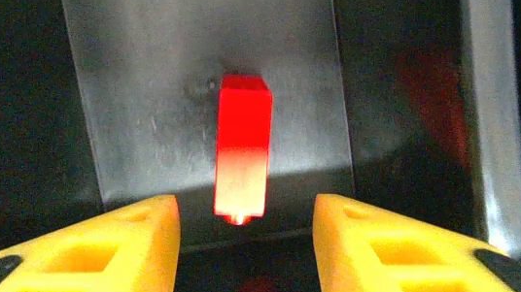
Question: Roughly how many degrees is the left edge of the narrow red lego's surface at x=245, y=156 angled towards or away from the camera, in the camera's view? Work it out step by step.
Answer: Normal (right, down, forward): [0.04, 0.28, -0.96]
Result: 0 degrees

